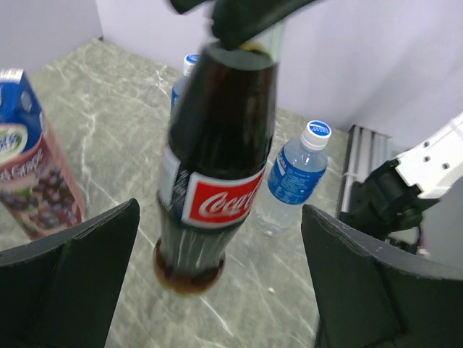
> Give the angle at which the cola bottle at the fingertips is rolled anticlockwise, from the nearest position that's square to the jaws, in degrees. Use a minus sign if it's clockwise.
-14
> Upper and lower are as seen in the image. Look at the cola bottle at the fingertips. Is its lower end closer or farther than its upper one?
Farther
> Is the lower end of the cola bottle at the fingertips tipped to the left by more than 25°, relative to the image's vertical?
No
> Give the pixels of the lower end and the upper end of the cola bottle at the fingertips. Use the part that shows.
(180, 293) and (253, 14)
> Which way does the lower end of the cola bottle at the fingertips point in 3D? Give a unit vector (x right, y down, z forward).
(-0.24, 0.76, 0.61)
